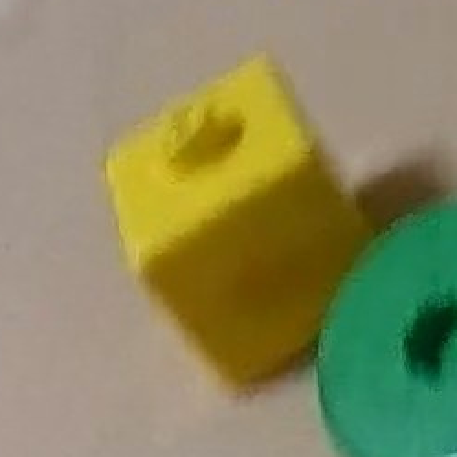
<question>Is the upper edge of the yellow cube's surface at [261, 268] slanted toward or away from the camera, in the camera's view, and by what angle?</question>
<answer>33° toward</answer>
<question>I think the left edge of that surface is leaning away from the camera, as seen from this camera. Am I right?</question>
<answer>no</answer>
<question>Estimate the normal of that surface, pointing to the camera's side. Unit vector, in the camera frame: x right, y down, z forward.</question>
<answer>(0.14, 0.51, -0.85)</answer>
